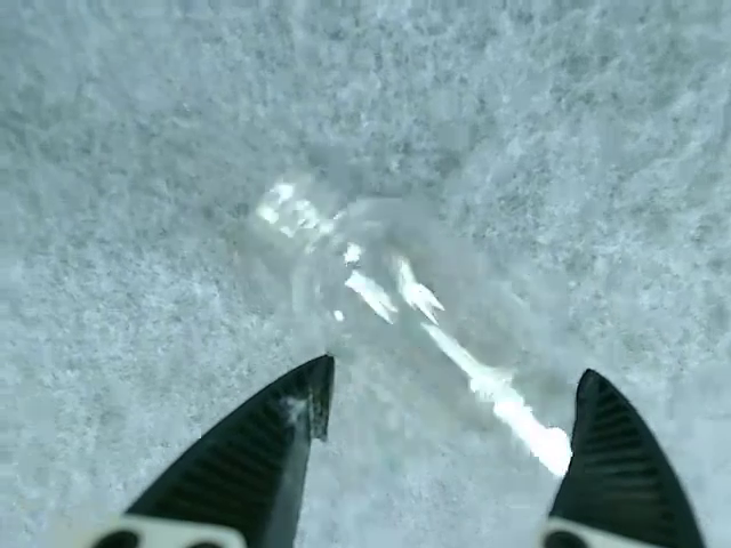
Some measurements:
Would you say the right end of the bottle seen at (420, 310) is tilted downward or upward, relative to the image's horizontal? down
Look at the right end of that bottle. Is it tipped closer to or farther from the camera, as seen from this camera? farther
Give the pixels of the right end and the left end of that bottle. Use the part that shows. (592, 435) and (263, 195)
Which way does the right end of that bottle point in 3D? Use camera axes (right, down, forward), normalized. (0.79, 0.57, 0.22)
